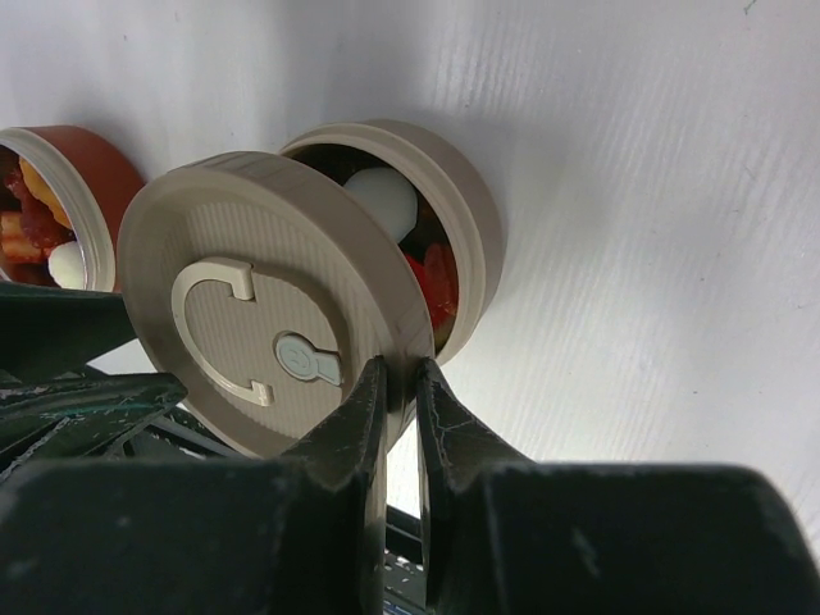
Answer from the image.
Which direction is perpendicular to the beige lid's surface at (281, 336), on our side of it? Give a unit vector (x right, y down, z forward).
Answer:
x=-0.44, y=0.48, z=-0.76
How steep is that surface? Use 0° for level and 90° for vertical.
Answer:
5°
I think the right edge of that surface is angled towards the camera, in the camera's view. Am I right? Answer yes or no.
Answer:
yes
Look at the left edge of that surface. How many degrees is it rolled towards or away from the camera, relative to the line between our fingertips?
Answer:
away by 26°
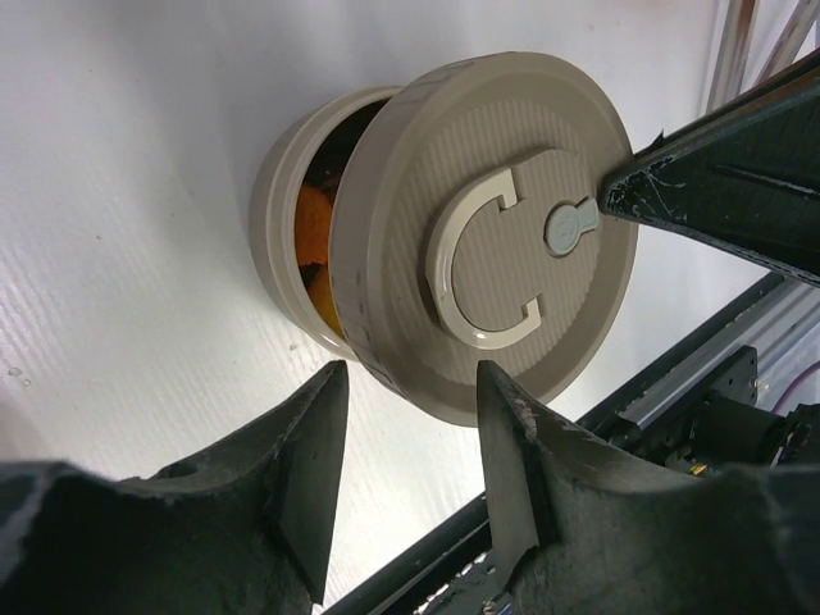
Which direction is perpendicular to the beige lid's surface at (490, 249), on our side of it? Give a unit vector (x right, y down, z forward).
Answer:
x=0.54, y=0.26, z=-0.80
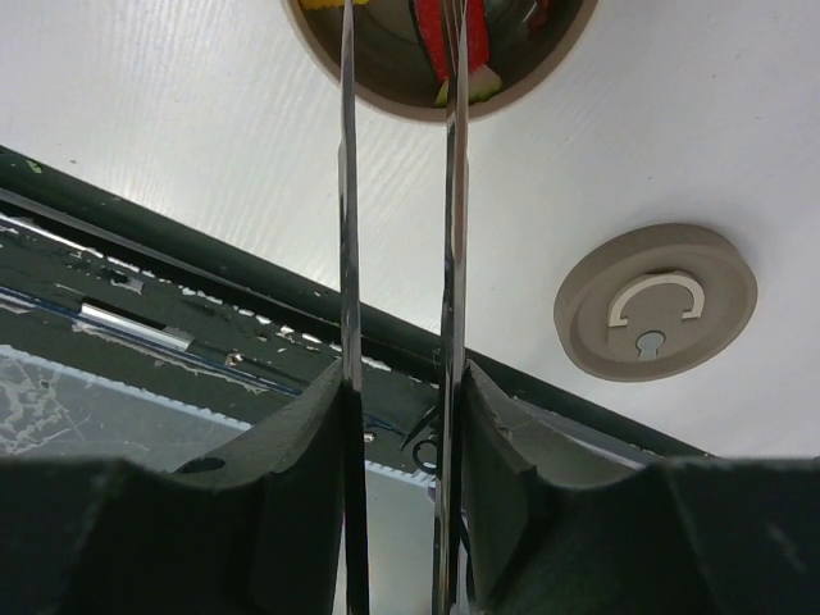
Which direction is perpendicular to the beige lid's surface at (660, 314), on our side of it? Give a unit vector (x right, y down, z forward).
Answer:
x=-0.03, y=0.63, z=-0.77
